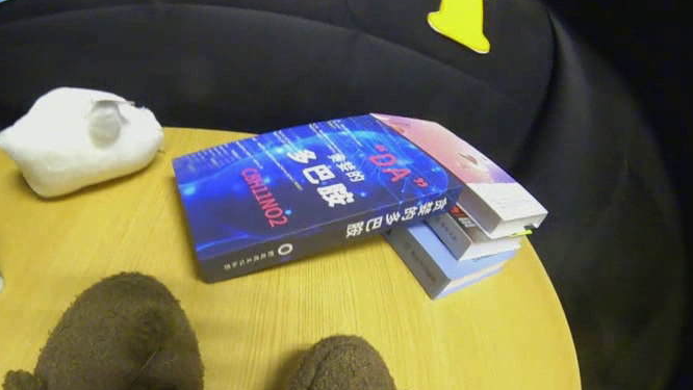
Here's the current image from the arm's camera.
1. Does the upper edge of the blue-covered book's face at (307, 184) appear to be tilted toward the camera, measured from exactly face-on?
No.
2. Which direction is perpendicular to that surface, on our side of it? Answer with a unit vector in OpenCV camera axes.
[0.09, -0.74, -0.66]
